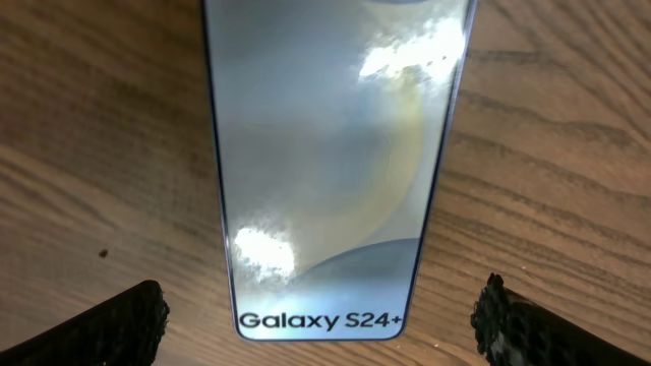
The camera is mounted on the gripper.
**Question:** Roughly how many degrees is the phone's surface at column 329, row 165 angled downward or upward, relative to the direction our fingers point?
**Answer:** 0°

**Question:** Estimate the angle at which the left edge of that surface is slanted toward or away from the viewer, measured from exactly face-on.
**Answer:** toward by 3°

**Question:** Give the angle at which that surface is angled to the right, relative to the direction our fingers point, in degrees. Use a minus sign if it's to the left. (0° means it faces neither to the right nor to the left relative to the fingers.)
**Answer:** 3

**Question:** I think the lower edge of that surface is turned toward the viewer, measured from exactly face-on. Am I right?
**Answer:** nope

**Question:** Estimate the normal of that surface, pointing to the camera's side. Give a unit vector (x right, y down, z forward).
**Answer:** (0.04, 0.43, -0.90)

